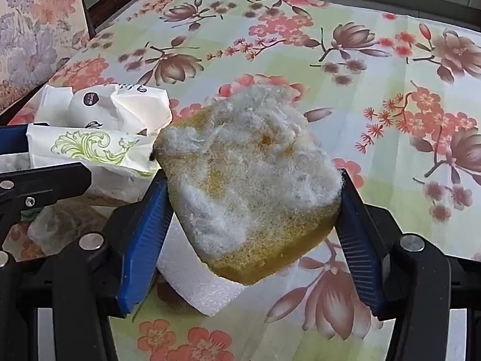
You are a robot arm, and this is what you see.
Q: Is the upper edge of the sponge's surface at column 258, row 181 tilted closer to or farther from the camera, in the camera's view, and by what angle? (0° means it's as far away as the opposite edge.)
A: Farther by 22°
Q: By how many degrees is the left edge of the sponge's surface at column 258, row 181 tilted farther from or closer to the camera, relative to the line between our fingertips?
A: Farther by 6°
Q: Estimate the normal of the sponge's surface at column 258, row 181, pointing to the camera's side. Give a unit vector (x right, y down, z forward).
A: x=-0.13, y=-0.37, z=-0.92
